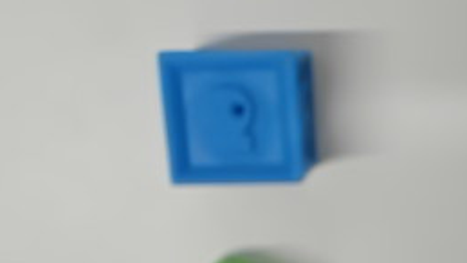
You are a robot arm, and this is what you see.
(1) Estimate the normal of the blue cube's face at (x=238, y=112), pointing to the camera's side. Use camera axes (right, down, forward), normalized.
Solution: [-0.22, 0.14, -0.97]
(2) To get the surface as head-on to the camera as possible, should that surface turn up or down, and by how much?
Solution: turn it up by 7 degrees
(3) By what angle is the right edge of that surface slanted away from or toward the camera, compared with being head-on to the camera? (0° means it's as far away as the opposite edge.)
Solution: toward the camera by 12 degrees
